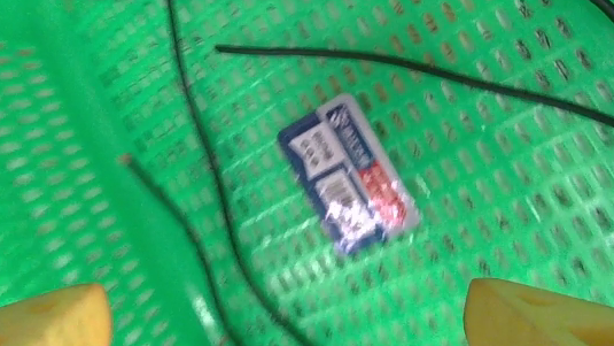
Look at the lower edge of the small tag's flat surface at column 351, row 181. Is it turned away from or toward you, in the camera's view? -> away from me
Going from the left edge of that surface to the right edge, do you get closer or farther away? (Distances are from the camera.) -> closer
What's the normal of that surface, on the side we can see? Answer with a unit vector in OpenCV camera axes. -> (-0.30, 0.20, -0.93)
